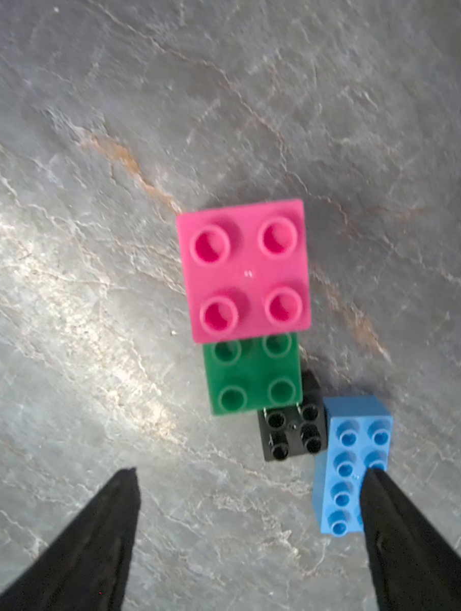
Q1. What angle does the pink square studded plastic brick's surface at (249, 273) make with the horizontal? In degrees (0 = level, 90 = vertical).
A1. 1°

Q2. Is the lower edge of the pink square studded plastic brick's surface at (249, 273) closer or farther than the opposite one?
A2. Farther

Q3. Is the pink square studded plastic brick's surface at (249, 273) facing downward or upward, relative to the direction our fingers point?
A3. Up

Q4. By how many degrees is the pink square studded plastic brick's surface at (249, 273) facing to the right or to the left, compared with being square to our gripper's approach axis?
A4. Right by 5°

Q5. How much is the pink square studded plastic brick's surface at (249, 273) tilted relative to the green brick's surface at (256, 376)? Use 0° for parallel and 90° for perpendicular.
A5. 3°

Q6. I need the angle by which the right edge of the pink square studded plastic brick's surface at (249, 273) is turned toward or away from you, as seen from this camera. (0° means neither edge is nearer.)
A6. Away by 5°

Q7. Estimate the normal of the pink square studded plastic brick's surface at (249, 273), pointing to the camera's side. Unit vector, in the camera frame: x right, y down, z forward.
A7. x=0.02, y=0.27, z=-0.96

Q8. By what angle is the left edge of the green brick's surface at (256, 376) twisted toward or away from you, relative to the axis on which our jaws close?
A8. Toward by 5°

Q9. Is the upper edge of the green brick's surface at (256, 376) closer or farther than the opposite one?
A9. Closer

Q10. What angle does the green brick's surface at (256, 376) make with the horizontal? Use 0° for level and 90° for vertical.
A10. 3°

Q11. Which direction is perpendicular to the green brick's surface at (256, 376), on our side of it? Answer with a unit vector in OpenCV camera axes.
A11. x=0.04, y=0.21, z=-0.98

